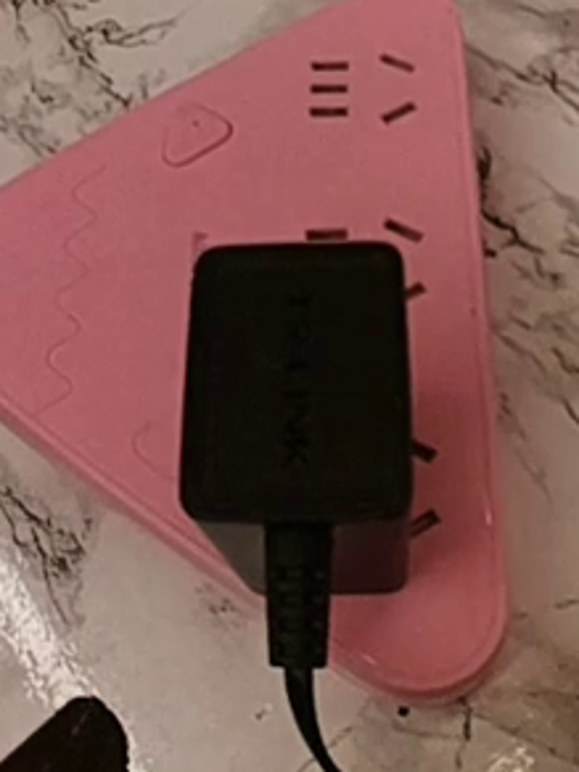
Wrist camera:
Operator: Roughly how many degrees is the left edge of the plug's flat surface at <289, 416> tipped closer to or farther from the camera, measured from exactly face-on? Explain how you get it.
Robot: Normal (right, down, forward): [-0.12, -0.40, -0.91]
Result: Farther from the camera by 8°.
